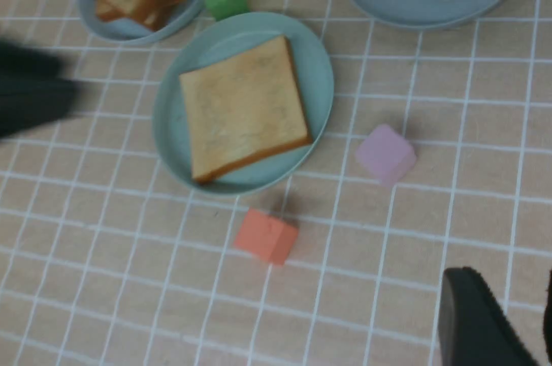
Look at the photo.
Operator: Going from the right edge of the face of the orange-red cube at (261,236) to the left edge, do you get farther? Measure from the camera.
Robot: yes
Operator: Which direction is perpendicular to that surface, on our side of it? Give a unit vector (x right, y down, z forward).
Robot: [-0.40, -0.25, -0.88]
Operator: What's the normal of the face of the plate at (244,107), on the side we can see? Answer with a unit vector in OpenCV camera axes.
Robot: [-0.38, -0.30, -0.88]
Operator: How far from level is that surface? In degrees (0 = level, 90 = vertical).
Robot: 0°
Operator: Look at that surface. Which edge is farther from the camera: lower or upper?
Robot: upper
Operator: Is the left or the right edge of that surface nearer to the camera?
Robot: right
